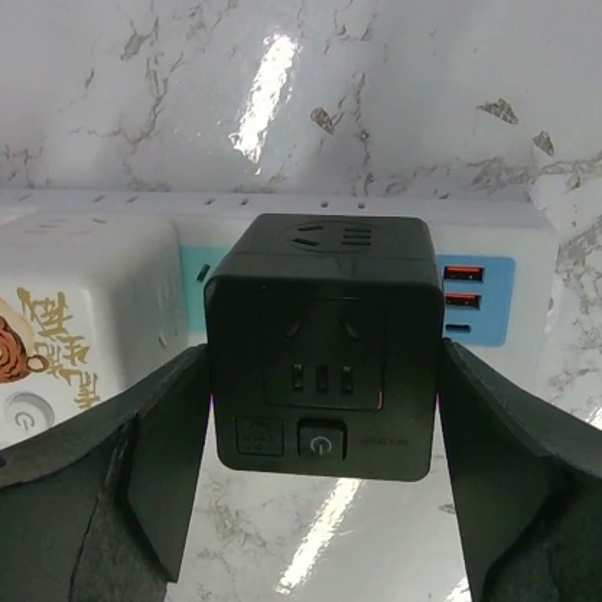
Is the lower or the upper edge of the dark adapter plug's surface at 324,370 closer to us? Upper
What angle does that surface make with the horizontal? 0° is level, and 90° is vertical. 2 degrees
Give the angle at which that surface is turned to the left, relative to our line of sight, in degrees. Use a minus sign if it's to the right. 6
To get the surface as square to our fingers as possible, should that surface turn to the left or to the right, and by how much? Turn it right by 5 degrees
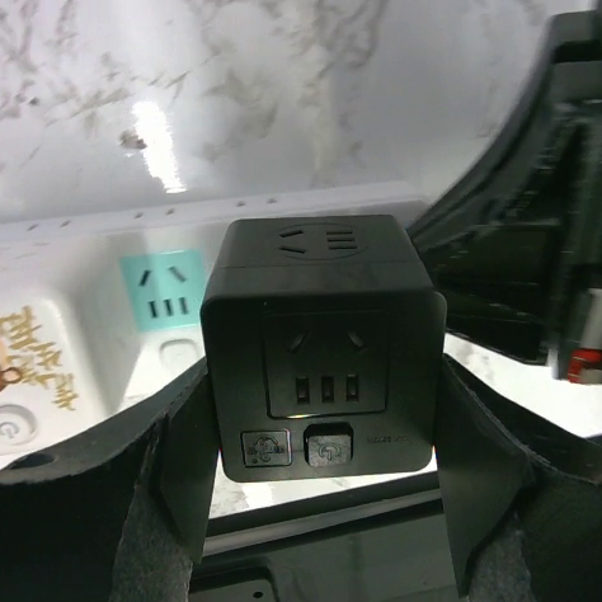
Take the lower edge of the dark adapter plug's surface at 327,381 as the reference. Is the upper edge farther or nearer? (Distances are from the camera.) Nearer
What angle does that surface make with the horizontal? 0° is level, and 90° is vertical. 5 degrees
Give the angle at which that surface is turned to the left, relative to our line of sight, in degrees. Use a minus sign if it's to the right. -4
